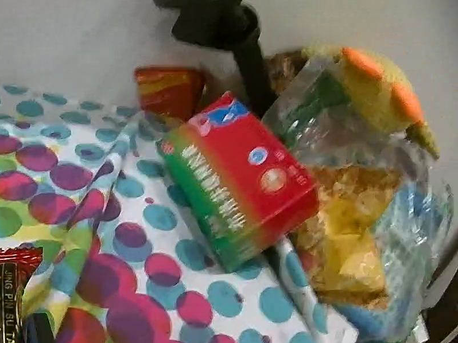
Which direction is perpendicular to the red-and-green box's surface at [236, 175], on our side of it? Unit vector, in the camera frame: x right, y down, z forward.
[-0.27, -0.60, -0.76]

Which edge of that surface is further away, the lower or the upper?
The upper edge.

